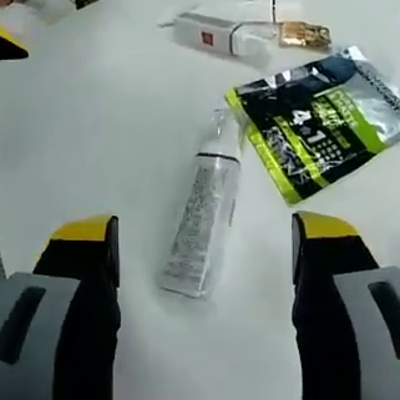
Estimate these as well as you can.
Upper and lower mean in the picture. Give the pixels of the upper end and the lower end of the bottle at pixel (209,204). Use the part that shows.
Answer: (231,110) and (185,295)
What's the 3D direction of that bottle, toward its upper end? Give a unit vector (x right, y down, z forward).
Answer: x=0.23, y=-0.88, z=0.41
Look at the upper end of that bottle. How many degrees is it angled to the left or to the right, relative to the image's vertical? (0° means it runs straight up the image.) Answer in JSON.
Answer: {"direction": "right", "degrees": 14}
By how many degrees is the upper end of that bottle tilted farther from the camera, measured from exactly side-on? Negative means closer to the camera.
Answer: 27
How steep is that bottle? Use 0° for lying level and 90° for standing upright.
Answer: 2 deg
